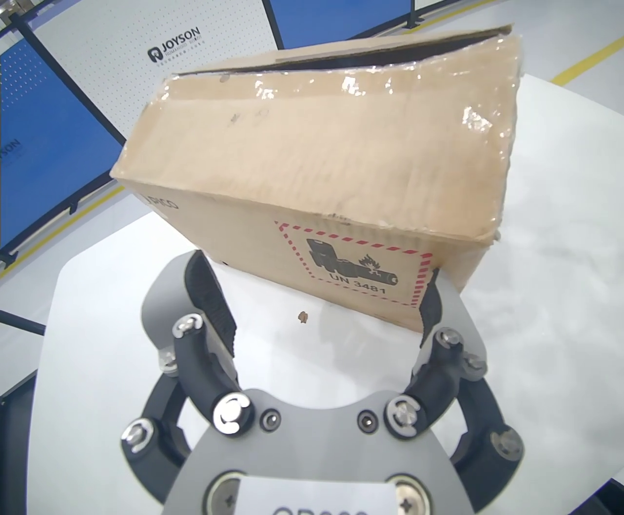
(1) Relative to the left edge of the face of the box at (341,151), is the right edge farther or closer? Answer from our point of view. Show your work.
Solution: Normal (right, down, forward): x=-0.34, y=-0.34, z=-0.88
Result: closer
